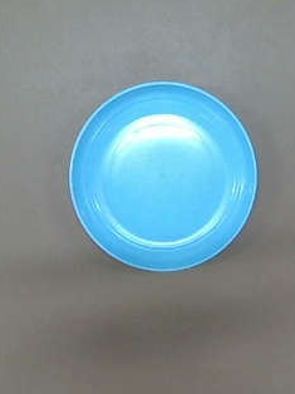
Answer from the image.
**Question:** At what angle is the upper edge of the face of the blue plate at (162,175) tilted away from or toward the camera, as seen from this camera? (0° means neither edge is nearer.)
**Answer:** toward the camera by 3 deg

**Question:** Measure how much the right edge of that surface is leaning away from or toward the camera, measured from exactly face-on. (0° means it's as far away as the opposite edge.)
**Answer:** 0 deg

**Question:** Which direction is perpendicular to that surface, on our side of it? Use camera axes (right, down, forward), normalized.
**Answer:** x=-0.03, y=0.09, z=-1.00

